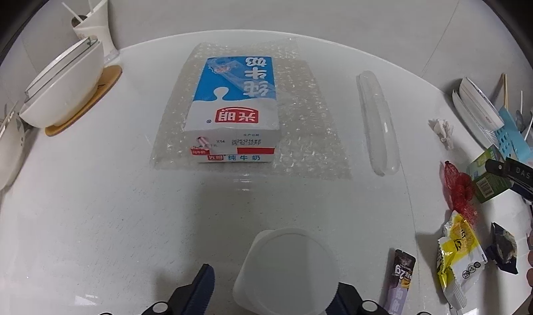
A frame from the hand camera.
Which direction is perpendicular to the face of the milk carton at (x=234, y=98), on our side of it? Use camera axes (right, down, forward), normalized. [0.08, -0.56, -0.82]
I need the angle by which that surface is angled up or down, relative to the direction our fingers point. up by 32 deg
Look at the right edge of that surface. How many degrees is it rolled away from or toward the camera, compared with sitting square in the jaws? away by 3 deg
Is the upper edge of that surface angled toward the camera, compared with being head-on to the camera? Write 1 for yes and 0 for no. 0
